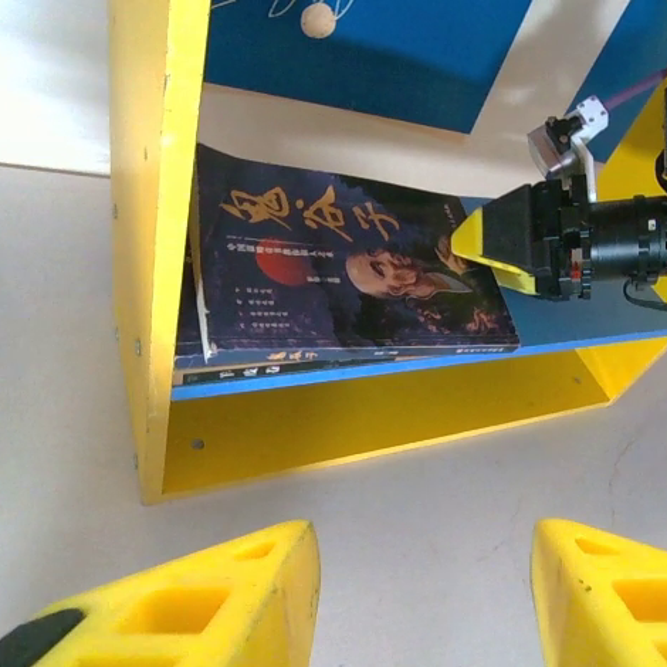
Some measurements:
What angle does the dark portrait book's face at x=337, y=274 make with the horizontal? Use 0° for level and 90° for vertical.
10°

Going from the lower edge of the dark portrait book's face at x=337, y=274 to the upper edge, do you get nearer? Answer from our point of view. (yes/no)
No

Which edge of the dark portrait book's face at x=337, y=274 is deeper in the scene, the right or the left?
The right edge

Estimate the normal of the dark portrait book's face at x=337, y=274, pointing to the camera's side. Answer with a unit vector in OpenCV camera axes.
[0.30, -0.51, -0.81]

